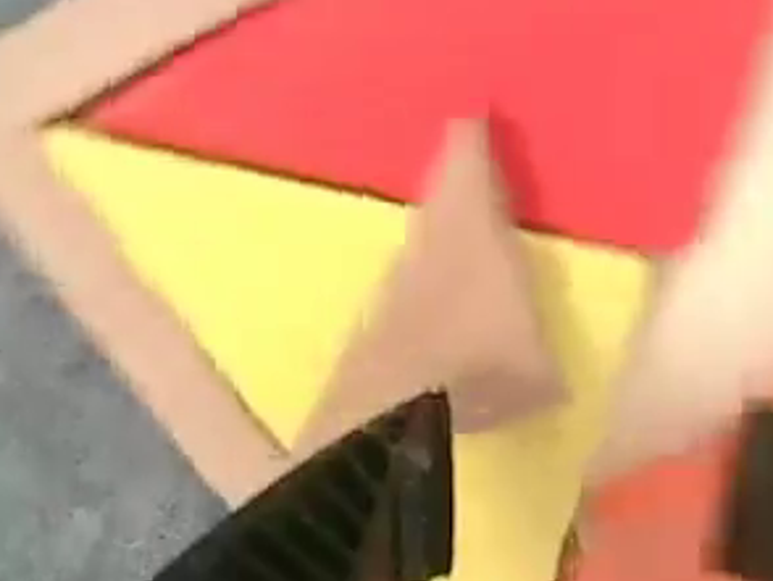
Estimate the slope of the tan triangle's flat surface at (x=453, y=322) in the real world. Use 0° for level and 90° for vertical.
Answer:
8°
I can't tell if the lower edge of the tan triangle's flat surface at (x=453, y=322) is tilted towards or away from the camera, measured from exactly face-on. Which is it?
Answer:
away
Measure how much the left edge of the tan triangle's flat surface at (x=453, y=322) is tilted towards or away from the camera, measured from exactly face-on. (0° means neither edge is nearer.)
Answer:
away by 5°
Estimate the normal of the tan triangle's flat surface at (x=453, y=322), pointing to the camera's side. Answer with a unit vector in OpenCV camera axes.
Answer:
[-0.12, 0.39, -0.91]
